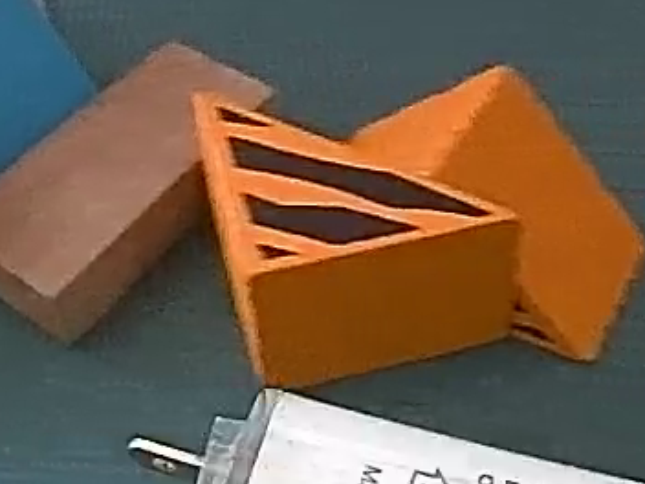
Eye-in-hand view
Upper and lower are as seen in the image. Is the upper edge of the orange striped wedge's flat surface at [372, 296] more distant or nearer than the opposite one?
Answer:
Nearer.
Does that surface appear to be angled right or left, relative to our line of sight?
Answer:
Right.
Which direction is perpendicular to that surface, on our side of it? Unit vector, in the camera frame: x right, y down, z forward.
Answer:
[0.24, 0.71, -0.67]
